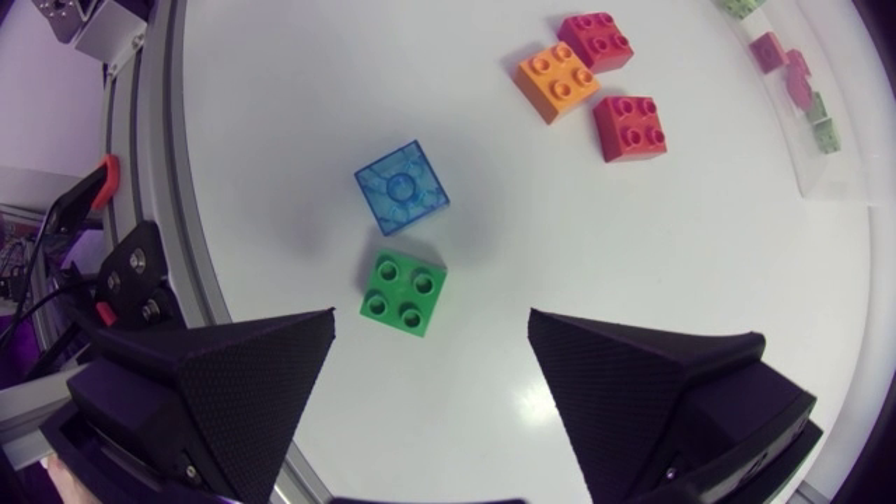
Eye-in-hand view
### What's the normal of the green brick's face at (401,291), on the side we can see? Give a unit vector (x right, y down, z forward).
(0.00, 0.06, -1.00)

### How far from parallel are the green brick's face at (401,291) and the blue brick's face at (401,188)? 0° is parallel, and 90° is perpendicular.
4°

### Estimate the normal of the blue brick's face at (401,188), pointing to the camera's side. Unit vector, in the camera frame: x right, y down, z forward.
(0.06, 0.09, -0.99)

